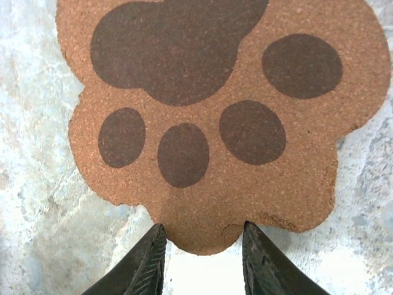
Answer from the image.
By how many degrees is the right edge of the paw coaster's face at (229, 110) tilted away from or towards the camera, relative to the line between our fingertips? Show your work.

Normal (right, down, forward): (-0.21, 0.12, -0.97)
Line between the fingertips: (1.00, -0.01, -0.03)
Result: 11° towards the camera

